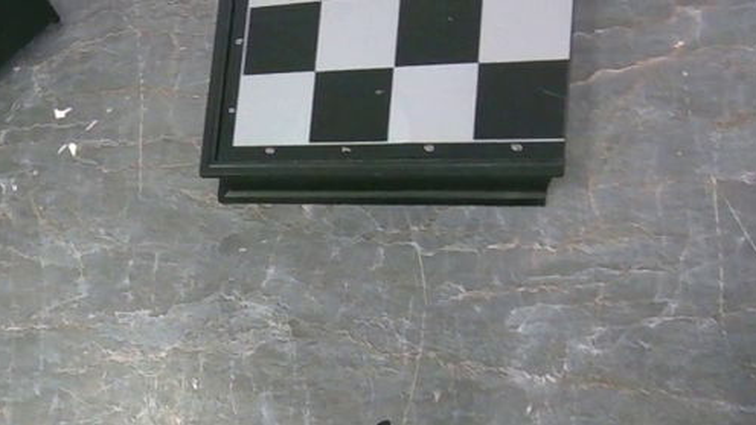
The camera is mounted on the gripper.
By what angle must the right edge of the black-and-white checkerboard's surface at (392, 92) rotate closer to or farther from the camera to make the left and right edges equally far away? Turn it 2° farther from the camera.
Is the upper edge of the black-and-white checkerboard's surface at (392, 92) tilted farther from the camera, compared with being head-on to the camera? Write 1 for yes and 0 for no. 1
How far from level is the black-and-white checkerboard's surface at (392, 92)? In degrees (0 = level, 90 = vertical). 0°.
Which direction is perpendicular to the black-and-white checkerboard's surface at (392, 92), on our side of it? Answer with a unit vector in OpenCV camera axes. (-0.03, -0.33, -0.94)
